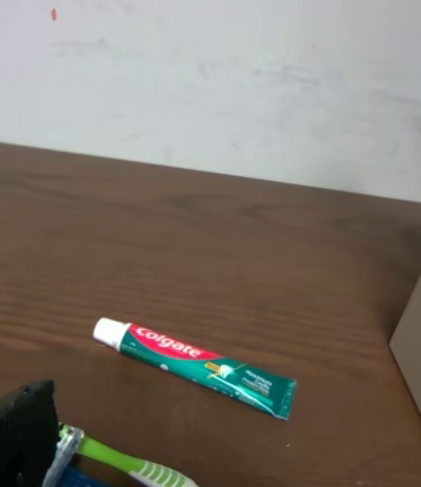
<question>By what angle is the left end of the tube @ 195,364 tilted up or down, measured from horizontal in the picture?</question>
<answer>Up by 21 degrees</answer>
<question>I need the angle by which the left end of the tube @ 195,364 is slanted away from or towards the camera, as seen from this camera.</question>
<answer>Away from the camera by 8 degrees</answer>
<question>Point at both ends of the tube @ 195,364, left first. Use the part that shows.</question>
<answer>95,326 and 293,401</answer>
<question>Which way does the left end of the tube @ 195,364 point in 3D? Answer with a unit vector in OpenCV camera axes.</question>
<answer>(-0.92, -0.32, 0.20)</answer>
